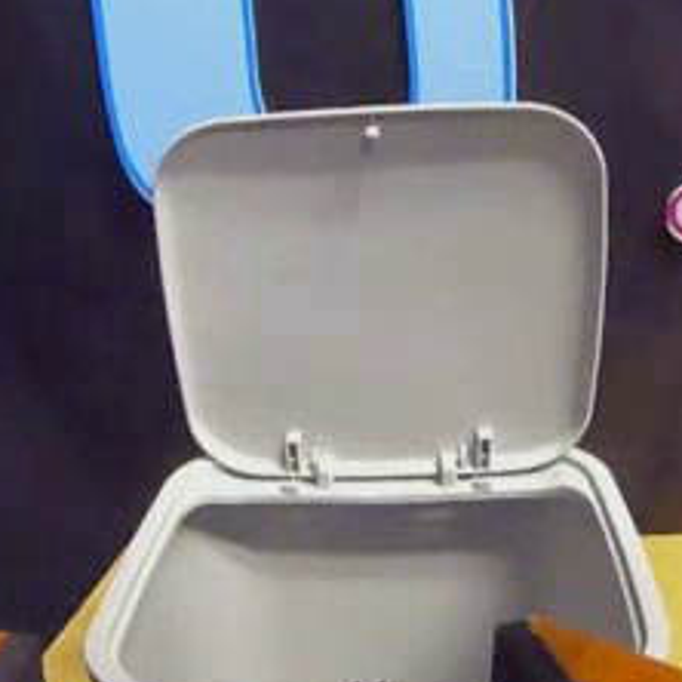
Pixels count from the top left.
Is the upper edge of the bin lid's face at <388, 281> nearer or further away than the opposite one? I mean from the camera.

nearer

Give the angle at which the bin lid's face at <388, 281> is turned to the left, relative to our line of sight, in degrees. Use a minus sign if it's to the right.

5

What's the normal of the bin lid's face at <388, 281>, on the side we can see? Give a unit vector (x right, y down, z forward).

(-0.12, 0.54, -0.83)

